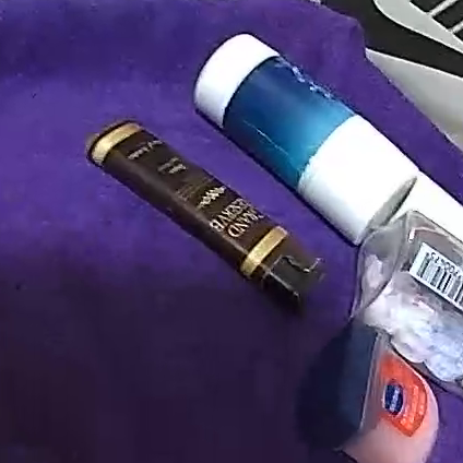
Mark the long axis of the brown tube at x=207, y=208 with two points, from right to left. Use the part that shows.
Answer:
x=311, y=293 and x=97, y=131
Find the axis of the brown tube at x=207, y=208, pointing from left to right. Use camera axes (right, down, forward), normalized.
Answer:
(0.78, 0.60, -0.17)
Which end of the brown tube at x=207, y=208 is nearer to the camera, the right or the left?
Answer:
Right
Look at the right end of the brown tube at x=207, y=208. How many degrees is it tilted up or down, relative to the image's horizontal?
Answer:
37 degrees down
